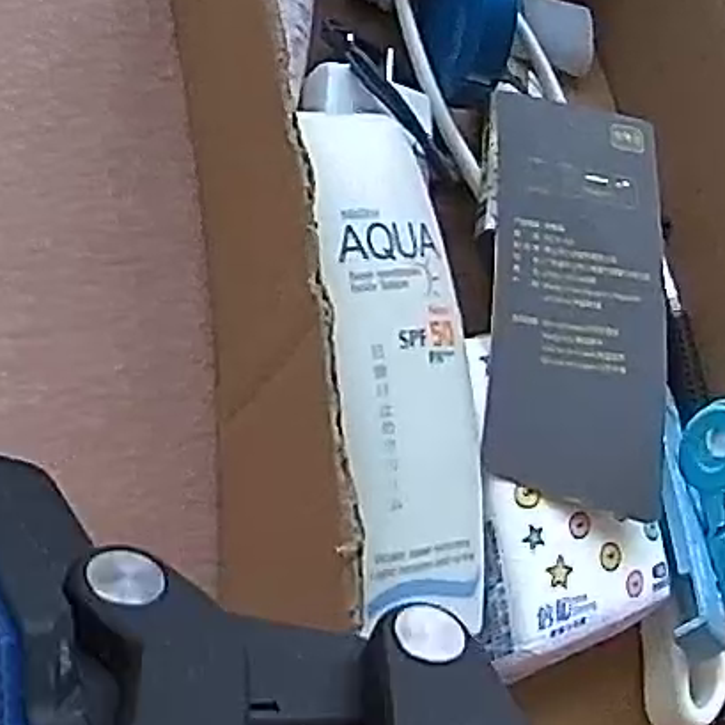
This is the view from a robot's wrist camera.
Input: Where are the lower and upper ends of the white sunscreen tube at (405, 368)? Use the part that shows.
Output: (427, 645) and (349, 95)
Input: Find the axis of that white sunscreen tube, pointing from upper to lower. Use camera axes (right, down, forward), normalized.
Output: (0.19, 0.96, -0.20)
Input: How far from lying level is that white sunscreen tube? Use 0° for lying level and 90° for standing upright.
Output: 5°
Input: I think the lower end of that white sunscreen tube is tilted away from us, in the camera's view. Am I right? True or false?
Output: false
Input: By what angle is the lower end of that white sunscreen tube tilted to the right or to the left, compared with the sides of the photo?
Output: 8° right
